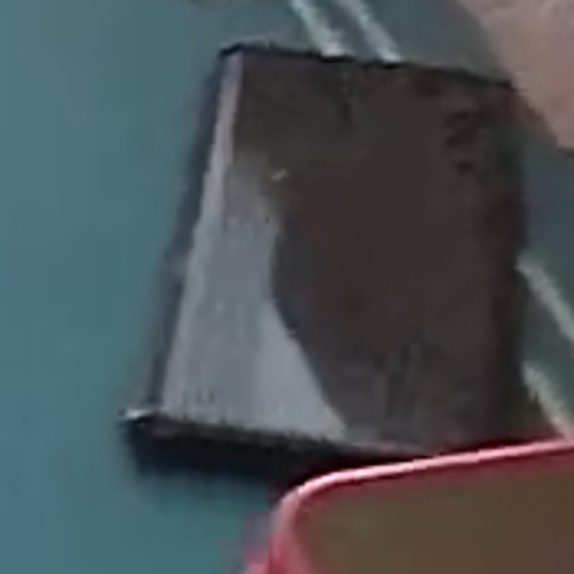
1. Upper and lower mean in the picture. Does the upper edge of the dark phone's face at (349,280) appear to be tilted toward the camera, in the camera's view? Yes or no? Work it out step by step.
Normal (right, down, forward): [0.10, -0.83, -0.55]
Result: no
